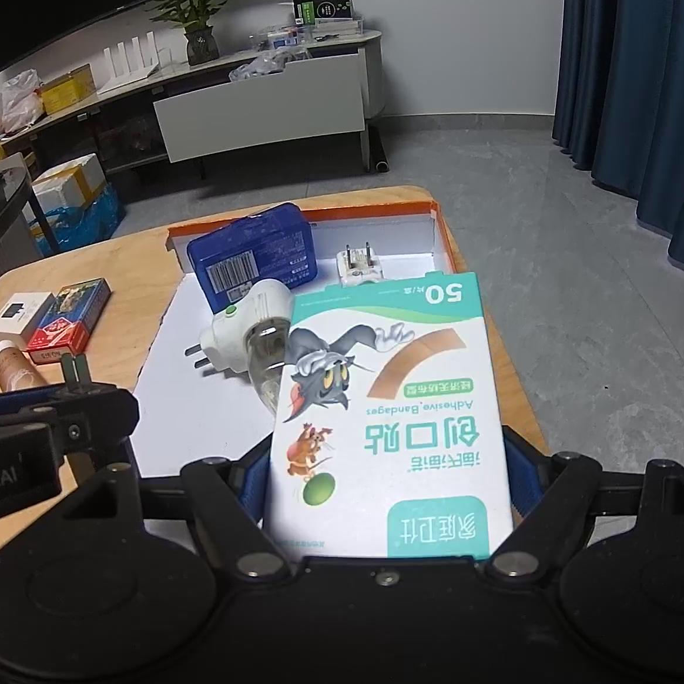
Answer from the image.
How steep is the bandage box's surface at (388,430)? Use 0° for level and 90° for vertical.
10°.
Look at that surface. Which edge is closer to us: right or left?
The right edge.
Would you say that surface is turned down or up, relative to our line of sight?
Up.
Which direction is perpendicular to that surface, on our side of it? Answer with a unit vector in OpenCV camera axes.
[-0.26, -0.59, -0.77]
